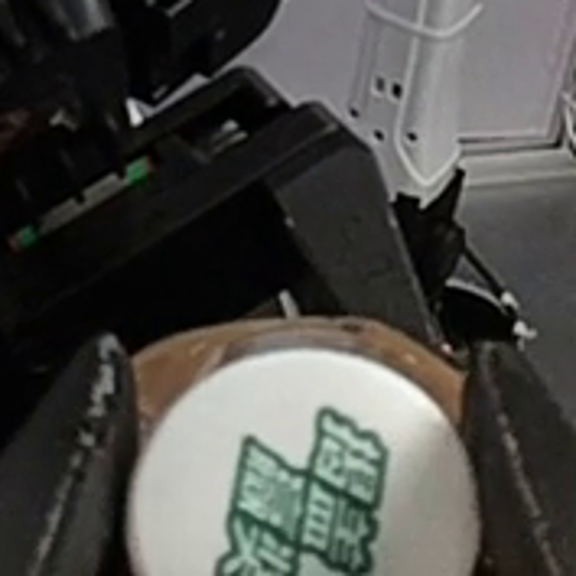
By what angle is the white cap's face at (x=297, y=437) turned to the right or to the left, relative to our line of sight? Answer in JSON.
{"direction": "right", "degrees": 6}
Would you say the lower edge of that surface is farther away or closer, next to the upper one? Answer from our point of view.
Closer
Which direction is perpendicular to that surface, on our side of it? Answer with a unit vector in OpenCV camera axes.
(0.09, -0.32, -0.94)
